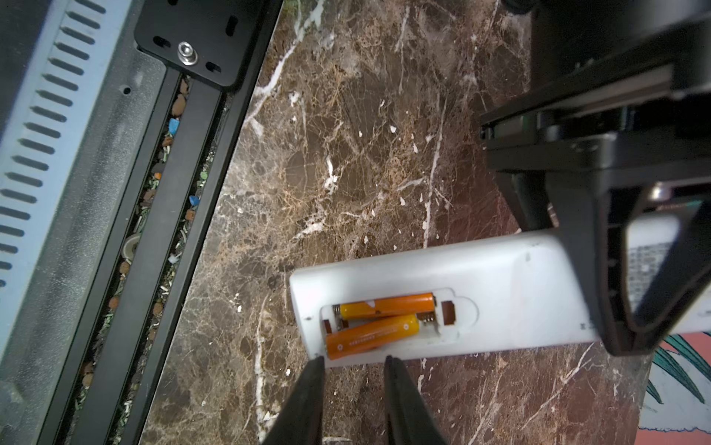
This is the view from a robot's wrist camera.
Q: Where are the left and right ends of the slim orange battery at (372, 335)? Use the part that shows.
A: (326, 350) and (418, 320)
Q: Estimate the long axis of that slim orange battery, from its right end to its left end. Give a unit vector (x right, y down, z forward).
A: x=-0.95, y=0.30, z=0.01
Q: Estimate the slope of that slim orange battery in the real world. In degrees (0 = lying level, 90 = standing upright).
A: 19°
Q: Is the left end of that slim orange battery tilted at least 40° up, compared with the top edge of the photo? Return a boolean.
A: false
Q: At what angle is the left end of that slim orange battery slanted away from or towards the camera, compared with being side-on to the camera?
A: 4° away
